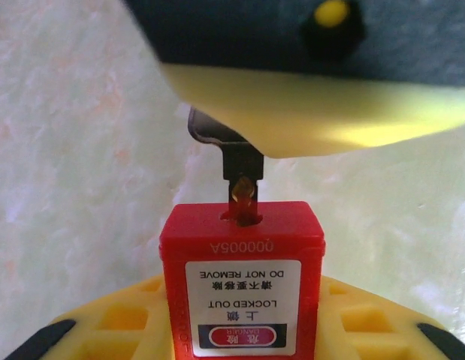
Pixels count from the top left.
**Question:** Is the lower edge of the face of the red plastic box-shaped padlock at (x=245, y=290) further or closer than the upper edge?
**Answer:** Further.

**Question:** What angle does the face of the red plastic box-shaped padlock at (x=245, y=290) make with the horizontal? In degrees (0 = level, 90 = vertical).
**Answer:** 36 degrees.

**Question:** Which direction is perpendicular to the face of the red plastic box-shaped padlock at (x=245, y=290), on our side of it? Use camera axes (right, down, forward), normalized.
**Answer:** (-0.02, 0.30, -0.95)

